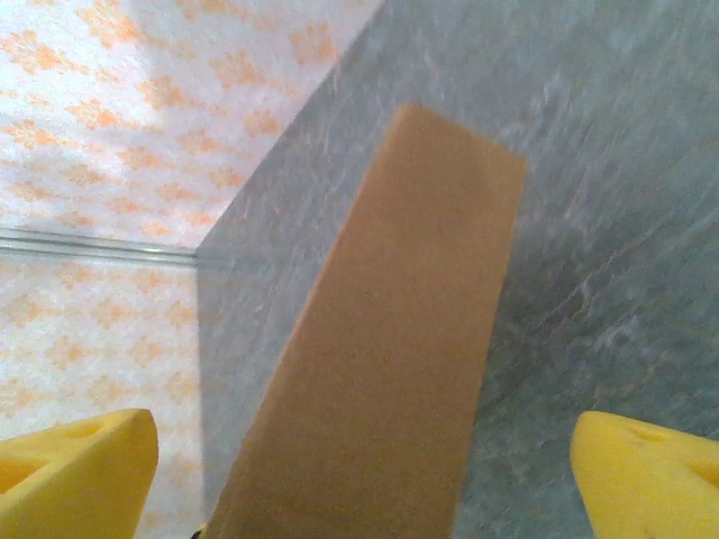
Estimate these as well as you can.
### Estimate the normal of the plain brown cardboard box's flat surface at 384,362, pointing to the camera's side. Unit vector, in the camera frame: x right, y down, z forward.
[0.29, -0.38, -0.88]

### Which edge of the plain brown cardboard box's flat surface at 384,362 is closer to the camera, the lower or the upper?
the lower edge

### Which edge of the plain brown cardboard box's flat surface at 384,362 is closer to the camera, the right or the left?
the left edge

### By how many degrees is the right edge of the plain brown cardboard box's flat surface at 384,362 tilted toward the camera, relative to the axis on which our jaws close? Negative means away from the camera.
-17

